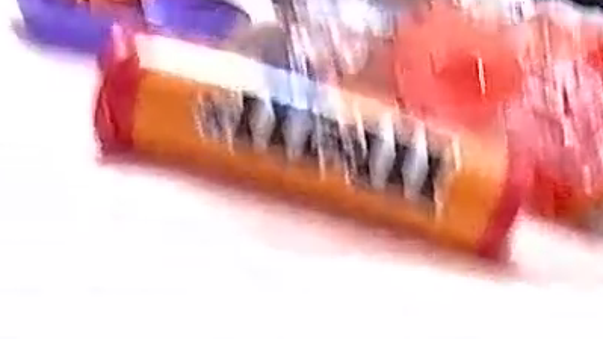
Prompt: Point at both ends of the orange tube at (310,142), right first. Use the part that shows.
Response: (519,222) and (94,85)

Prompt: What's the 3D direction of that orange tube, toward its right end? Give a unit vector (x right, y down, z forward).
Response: (0.95, 0.32, -0.06)

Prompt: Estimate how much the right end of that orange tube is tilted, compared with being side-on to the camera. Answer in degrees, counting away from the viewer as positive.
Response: -3

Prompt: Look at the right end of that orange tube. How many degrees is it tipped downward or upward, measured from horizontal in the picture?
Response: 18° down

